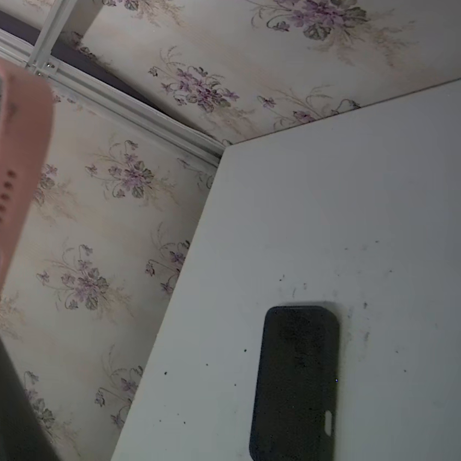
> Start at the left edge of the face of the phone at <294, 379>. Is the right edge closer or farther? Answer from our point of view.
closer
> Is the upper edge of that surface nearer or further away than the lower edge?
further away
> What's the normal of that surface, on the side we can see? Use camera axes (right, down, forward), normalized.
x=-0.72, y=-0.41, z=-0.55
